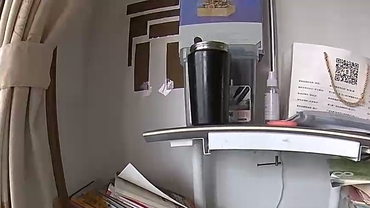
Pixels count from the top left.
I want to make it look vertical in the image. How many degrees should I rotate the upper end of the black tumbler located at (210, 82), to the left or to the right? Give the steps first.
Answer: Ends: upper (210, 41); lower (210, 124)
Result: 0 degrees
